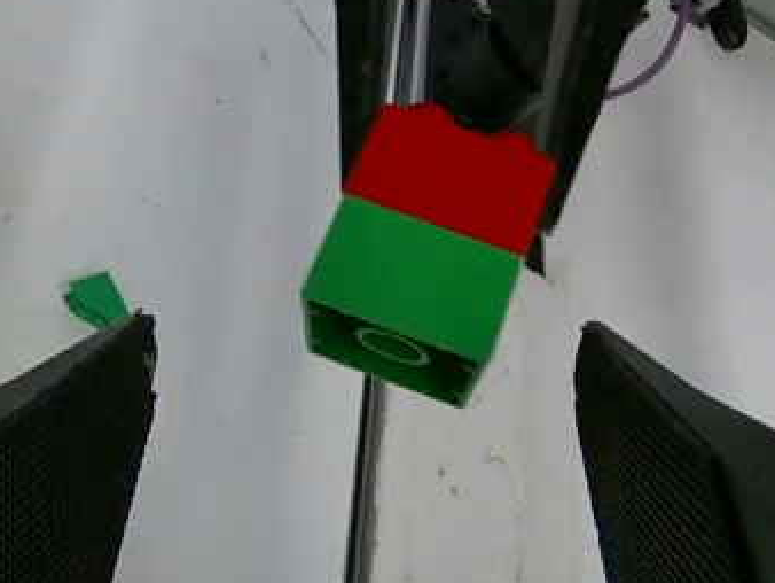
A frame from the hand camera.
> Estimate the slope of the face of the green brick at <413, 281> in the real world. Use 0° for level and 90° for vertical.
30 degrees
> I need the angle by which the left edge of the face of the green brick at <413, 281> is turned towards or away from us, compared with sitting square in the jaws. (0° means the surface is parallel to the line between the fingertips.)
Towards us by 3 degrees
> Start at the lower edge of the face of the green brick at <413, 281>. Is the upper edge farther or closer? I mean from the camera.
Farther
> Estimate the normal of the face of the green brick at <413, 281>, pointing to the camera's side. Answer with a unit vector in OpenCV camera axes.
(0.04, -0.30, -0.95)
